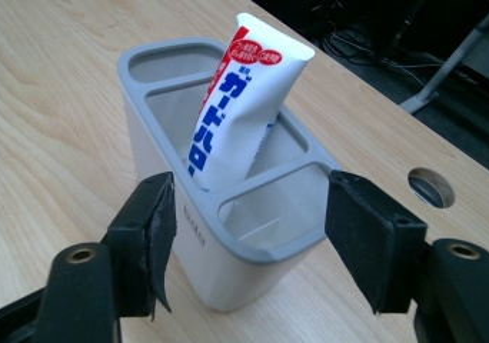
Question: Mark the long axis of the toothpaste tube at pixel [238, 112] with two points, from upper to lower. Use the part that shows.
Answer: [277, 29] and [202, 188]

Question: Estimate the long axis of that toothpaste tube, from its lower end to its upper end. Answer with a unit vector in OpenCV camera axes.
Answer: [0.43, -0.84, -0.33]

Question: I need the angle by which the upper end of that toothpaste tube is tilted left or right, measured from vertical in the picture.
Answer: Right by 25°.

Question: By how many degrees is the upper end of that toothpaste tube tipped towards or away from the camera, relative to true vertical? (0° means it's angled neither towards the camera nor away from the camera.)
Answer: Away from the camera by 32°.

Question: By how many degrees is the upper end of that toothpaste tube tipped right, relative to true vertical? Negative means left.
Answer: 12

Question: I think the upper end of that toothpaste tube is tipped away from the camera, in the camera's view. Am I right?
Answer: No.

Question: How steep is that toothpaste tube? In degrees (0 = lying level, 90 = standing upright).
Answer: 56°.

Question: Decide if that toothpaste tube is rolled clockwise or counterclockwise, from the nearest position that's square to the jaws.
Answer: Clockwise.

